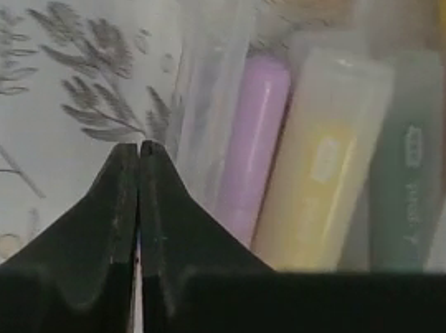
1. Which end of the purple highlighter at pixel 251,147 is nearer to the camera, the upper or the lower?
upper
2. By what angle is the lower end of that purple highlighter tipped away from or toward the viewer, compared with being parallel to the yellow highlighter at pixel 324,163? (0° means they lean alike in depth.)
5° toward
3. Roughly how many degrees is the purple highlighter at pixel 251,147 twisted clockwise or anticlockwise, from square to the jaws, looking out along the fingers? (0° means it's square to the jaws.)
17° clockwise
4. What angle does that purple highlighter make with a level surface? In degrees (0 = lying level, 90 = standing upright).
6°
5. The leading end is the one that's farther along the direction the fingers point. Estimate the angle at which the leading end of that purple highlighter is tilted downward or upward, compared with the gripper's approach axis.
45° up
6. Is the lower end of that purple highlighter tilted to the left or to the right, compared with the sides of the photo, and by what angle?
13° left
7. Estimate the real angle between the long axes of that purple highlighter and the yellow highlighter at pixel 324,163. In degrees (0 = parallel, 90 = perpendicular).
5°
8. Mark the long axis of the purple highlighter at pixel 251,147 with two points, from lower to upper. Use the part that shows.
229,240 and 272,56
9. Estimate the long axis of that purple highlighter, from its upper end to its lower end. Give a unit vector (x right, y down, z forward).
x=-0.22, y=0.96, z=0.19
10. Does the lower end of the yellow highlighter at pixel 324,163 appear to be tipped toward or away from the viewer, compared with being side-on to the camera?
away
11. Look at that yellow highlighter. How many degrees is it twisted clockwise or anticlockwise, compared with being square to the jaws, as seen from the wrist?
16° clockwise
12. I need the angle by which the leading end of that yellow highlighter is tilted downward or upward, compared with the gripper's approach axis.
50° up
